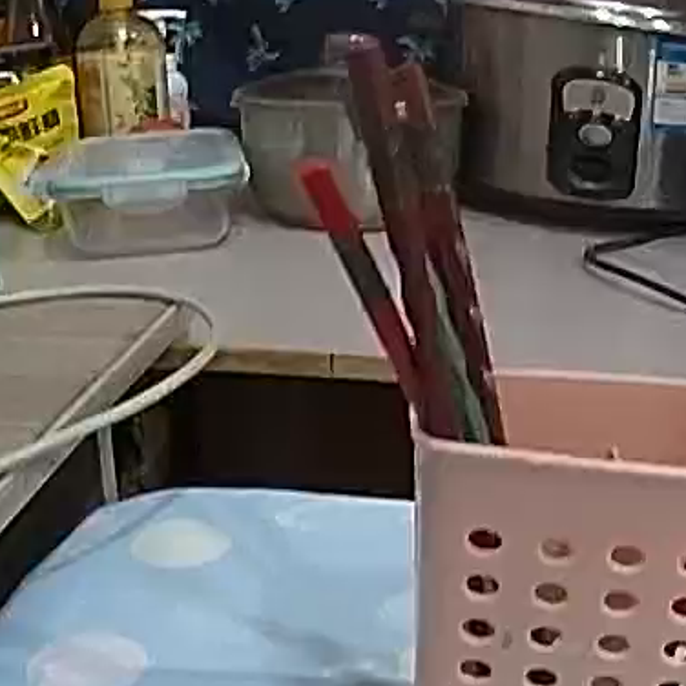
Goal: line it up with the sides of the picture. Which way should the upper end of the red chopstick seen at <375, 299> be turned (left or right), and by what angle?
turn it 24° right
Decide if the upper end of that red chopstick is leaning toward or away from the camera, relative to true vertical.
toward
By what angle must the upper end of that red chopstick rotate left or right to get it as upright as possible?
turn it 21° right
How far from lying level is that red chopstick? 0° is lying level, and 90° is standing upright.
67°
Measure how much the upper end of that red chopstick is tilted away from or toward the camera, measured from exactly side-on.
28° toward
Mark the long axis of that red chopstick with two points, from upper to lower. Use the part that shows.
<308, 157> and <438, 443>
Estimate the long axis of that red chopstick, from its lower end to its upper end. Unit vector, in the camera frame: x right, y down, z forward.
[-0.37, -0.79, -0.48]
